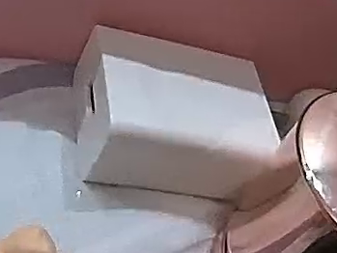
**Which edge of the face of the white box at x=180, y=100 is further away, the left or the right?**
the right edge

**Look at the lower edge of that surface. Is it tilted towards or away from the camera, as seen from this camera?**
towards the camera

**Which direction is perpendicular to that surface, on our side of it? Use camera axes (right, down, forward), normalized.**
x=0.42, y=-0.59, z=-0.69

